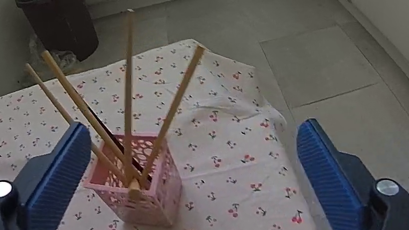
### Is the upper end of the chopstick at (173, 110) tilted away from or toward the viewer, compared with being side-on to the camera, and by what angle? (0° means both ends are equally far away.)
toward by 27°

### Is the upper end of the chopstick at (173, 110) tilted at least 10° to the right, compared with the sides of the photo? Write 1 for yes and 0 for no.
1

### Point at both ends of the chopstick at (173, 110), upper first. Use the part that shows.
(201, 45) and (144, 174)

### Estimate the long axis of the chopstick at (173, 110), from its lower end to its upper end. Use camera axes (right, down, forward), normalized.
[0.39, -0.83, -0.40]

